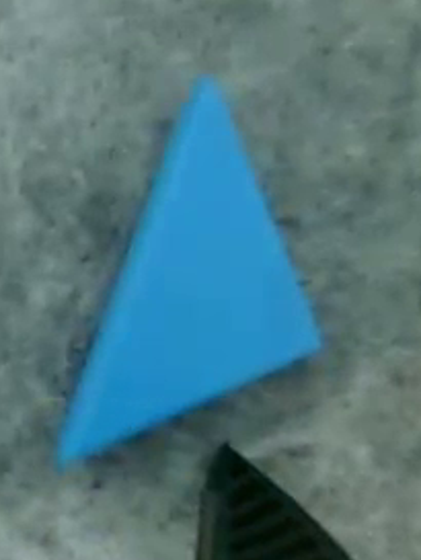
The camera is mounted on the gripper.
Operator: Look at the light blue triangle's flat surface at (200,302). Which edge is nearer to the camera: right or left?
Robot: left
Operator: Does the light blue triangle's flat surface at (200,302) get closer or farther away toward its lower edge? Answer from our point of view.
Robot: farther away
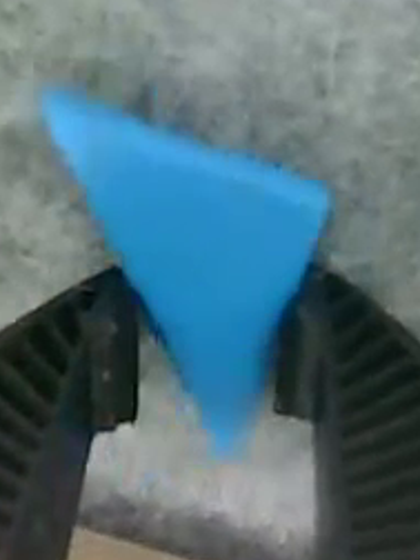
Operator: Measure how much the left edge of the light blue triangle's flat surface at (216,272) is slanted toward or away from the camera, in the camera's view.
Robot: 2 degrees away
